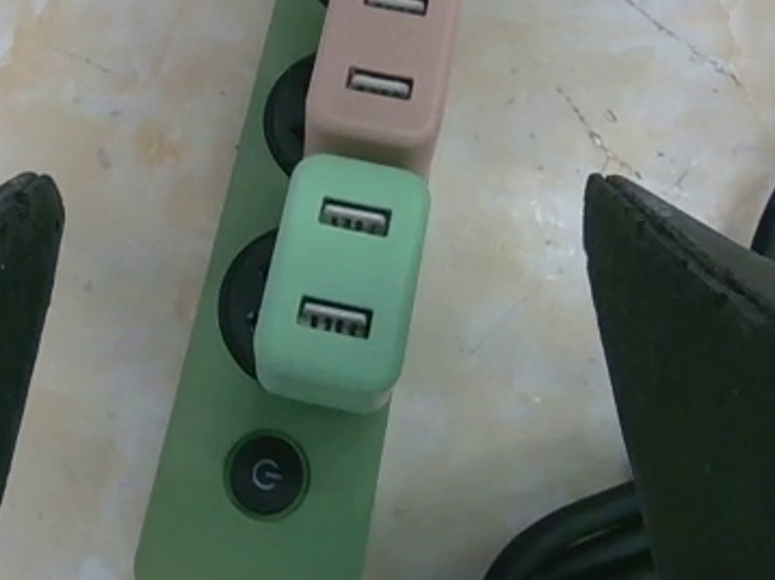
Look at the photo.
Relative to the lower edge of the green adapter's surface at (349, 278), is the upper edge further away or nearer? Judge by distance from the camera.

Further away

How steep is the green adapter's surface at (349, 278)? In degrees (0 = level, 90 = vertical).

3°

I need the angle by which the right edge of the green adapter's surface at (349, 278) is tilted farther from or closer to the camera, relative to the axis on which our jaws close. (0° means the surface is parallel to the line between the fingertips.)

Closer by 1°

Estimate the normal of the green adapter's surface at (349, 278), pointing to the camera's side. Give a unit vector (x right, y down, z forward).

(0.05, -0.17, -0.98)

